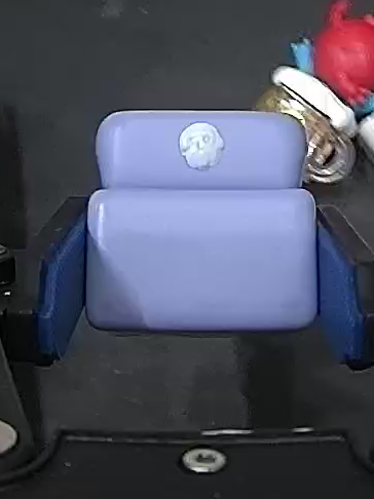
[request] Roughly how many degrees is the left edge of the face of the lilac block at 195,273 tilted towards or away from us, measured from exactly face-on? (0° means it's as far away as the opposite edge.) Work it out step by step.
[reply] Normal (right, down, forward): x=-0.07, y=0.14, z=-0.99
Result: Away by 3°
